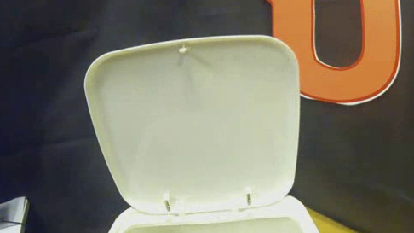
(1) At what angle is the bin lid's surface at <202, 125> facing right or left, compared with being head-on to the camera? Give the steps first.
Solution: Normal (right, down, forward): [-0.02, 0.37, -0.93]
Result: Left by 2 deg
